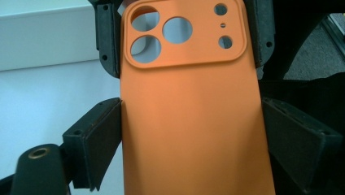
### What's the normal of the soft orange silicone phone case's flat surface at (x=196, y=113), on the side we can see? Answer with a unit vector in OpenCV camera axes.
(-0.07, -0.14, -0.99)

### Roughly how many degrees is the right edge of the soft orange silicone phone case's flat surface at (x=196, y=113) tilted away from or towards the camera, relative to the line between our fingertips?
4 deg towards the camera.

